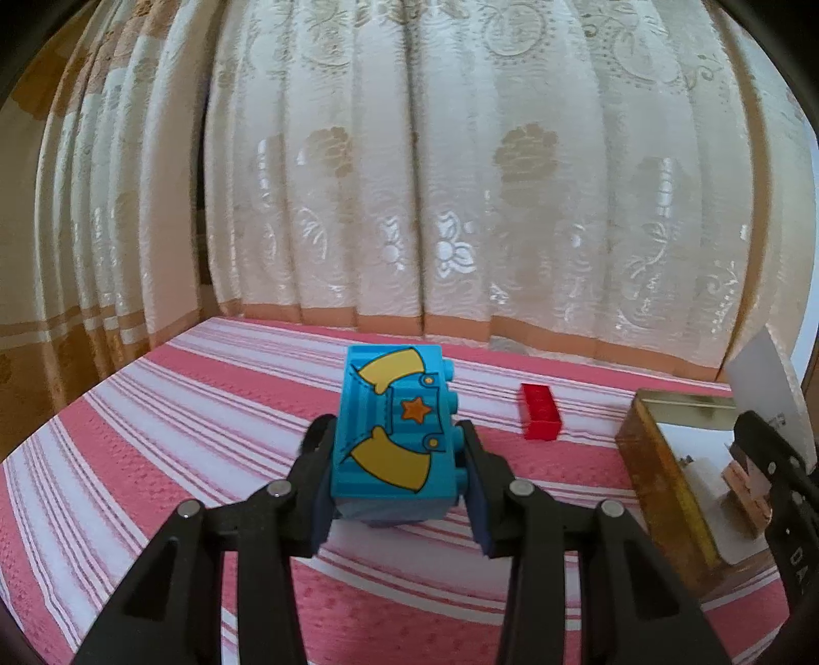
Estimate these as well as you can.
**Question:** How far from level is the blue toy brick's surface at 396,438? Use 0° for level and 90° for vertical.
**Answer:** 21°

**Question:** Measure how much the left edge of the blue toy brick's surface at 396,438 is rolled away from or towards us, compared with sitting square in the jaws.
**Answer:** 0°

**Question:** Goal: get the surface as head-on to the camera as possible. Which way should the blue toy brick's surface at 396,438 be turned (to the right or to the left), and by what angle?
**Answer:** 0°

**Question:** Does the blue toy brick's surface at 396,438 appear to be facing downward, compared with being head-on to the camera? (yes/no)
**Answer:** no

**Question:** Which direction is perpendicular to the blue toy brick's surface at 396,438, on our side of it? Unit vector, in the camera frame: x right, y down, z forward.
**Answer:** [0.03, -0.72, -0.69]

